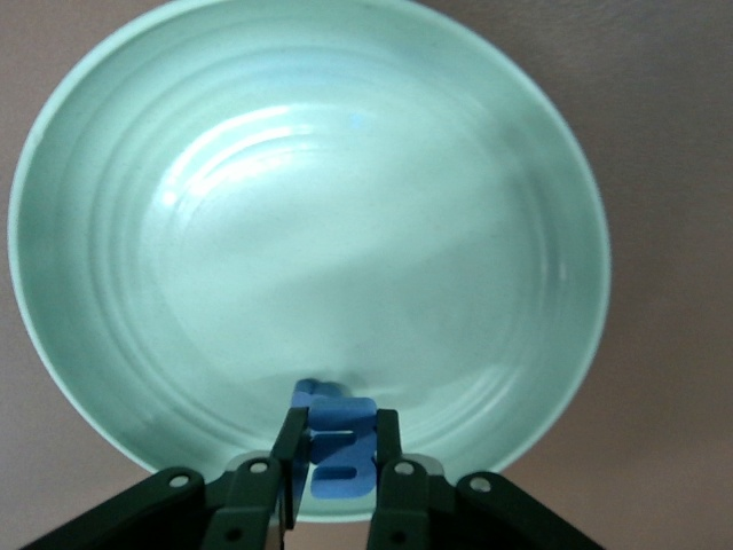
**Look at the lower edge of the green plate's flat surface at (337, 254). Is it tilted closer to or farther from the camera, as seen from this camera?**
farther

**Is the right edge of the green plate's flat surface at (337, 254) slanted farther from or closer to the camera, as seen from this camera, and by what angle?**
5° closer

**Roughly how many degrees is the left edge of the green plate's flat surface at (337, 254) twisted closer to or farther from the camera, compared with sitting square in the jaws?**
1° farther

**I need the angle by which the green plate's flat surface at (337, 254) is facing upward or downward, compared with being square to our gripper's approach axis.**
19° down

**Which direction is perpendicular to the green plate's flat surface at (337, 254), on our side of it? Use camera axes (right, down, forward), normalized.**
x=-0.02, y=0.40, z=-0.91

